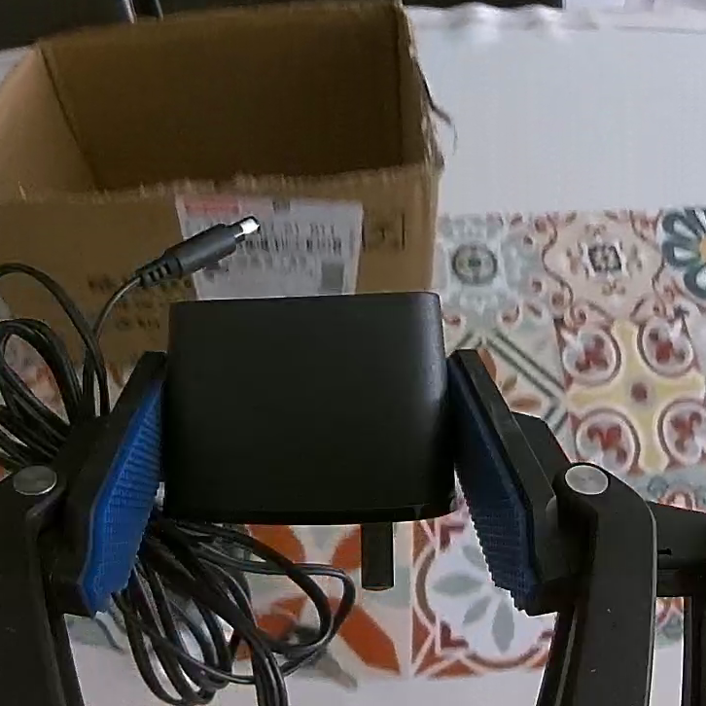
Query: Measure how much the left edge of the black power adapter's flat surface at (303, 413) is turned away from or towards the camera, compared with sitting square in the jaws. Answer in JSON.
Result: {"direction": "away", "degrees": 3}
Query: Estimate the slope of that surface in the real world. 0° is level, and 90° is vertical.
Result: 25°
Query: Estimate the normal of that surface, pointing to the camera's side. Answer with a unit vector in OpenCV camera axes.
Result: x=0.02, y=-0.07, z=-1.00
